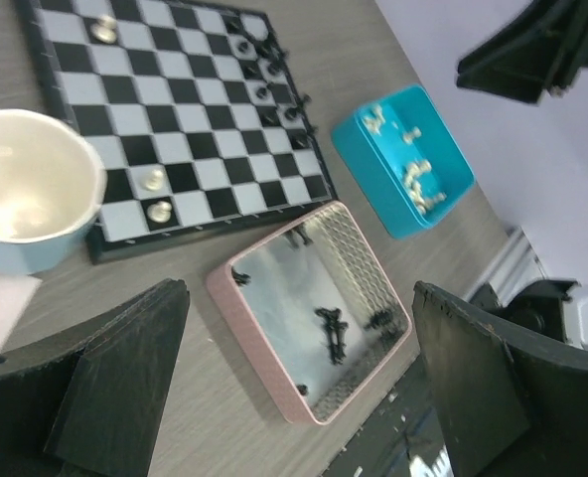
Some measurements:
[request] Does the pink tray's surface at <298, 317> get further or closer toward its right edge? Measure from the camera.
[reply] further
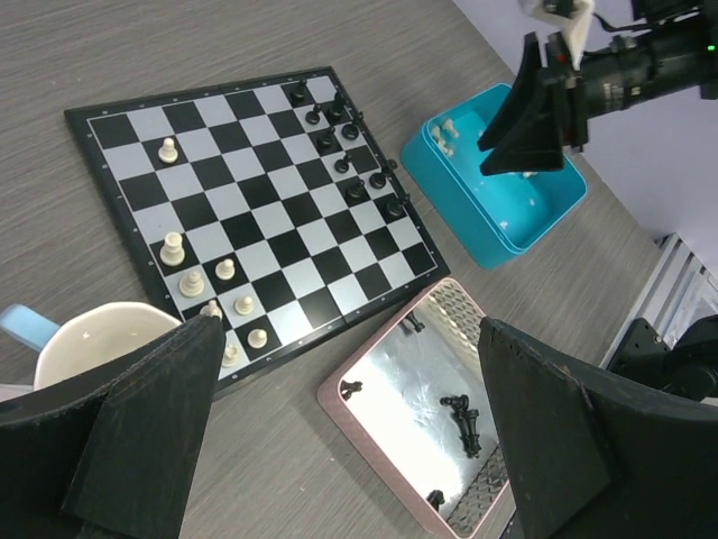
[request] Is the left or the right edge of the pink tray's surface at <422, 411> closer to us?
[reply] left
